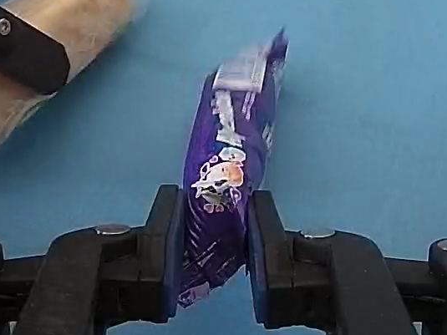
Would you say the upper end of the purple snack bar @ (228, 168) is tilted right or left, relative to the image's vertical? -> Right.
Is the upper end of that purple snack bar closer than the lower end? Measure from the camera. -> No.
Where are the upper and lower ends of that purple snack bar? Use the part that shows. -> (259, 27) and (195, 309)
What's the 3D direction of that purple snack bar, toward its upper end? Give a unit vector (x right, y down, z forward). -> (0.15, -0.66, 0.74)
